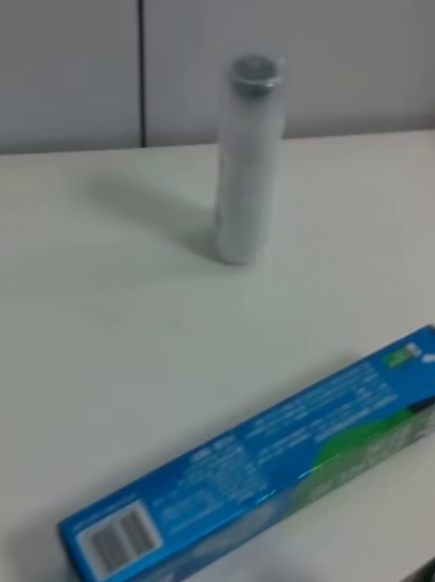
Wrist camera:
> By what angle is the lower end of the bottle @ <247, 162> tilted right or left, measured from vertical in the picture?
5° left.
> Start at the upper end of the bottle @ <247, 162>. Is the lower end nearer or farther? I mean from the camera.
Farther.
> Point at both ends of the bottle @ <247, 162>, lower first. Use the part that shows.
<238, 264> and <257, 54>
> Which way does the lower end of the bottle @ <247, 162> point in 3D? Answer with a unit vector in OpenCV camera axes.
[-0.04, 0.65, 0.76]
